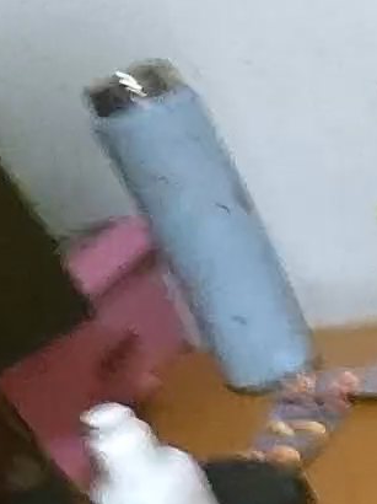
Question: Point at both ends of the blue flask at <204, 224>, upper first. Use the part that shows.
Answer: <122, 70> and <279, 383>

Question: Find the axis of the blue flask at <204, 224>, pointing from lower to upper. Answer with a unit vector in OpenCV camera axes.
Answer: [-0.41, -0.88, -0.24]

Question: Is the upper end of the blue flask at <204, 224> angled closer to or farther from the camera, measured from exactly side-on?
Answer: Closer.

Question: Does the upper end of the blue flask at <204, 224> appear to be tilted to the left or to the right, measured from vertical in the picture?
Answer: Left.

